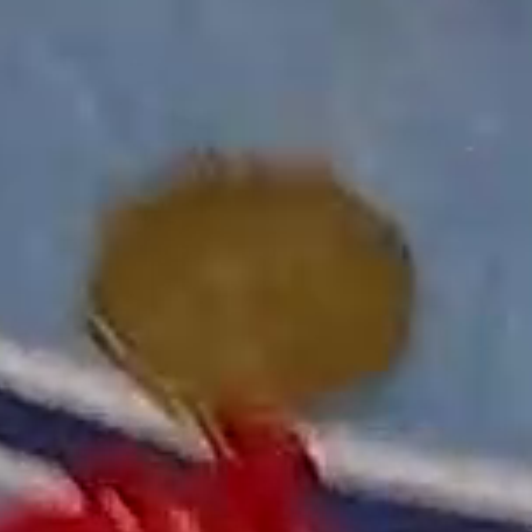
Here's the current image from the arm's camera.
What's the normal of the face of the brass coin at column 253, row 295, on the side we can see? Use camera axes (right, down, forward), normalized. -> x=0.12, y=-0.57, z=-0.81
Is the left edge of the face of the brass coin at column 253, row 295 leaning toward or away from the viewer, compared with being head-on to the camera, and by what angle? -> 8° toward
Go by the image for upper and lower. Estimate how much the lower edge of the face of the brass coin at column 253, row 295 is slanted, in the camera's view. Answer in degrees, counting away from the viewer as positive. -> -34
